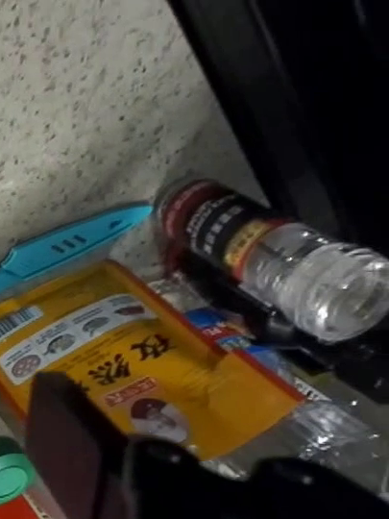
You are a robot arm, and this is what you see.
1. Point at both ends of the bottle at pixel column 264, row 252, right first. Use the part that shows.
column 379, row 322 and column 162, row 191
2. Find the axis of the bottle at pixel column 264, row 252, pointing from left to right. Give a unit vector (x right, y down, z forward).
[0.65, 0.52, -0.56]
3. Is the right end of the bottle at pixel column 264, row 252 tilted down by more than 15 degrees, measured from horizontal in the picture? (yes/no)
Yes.
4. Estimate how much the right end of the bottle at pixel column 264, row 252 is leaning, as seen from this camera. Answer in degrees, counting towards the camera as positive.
32
